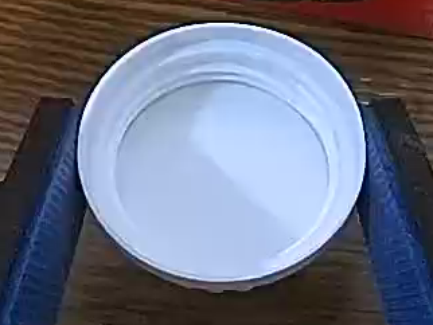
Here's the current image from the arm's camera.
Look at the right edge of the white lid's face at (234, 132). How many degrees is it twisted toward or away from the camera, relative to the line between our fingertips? Toward the camera by 1 deg.
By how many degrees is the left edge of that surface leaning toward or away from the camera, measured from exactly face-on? Away from the camera by 1 deg.
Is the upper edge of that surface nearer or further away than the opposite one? Further away.
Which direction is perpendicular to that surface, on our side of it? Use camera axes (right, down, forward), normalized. (-0.03, -0.40, -0.92)
